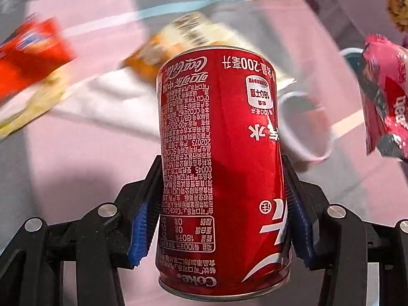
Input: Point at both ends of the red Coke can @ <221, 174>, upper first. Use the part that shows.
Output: <214, 46> and <229, 300>
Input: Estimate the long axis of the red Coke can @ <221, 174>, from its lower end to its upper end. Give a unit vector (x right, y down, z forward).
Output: [-0.04, -0.99, 0.13]
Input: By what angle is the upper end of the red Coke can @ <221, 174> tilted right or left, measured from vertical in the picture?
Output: 3° left
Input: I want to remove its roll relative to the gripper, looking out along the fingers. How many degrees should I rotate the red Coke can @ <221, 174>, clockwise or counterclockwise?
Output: Turn it 4° clockwise
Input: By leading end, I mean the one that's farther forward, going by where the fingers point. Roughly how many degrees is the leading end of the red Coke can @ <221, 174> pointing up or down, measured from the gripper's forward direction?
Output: 55° up
